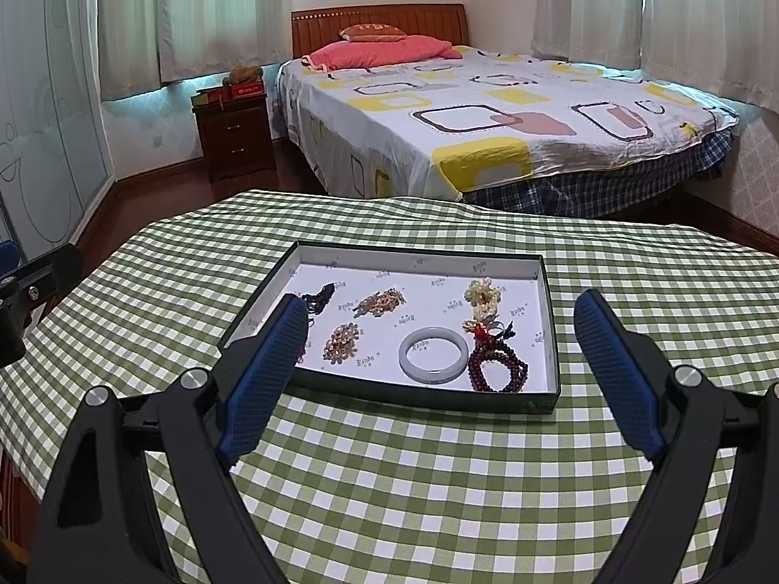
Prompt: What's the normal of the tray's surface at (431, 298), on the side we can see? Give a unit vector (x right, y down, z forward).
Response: x=-0.09, y=-0.76, z=-0.64

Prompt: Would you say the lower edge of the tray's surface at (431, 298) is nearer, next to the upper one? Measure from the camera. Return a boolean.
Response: True

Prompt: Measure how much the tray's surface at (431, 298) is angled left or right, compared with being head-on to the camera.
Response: 3° left

